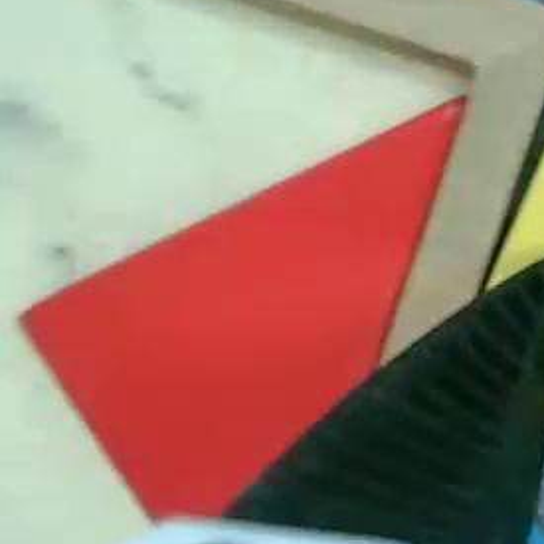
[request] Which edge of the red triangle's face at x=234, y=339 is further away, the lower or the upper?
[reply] The lower edge
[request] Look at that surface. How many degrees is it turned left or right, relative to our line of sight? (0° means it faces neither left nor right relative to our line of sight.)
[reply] Left by 23°
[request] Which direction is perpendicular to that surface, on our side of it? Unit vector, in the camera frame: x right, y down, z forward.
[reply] (-0.34, 0.35, -0.87)
